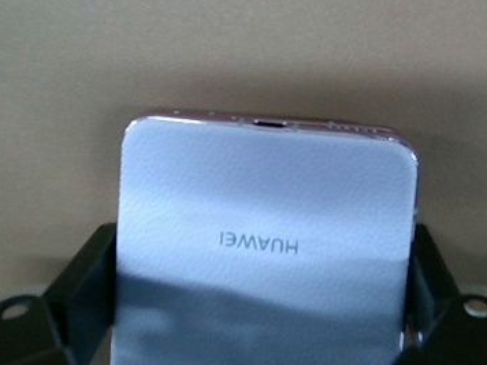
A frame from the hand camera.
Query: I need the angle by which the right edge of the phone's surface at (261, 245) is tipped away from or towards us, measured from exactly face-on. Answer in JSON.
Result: {"direction": "towards", "degrees": 7}
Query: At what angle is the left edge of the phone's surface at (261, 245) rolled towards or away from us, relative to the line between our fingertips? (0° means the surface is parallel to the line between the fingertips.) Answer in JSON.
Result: {"direction": "away", "degrees": 3}
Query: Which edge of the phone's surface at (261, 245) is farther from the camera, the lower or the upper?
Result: Lower
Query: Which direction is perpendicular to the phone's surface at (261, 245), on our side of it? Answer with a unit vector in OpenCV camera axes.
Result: (-0.15, 0.28, -0.95)
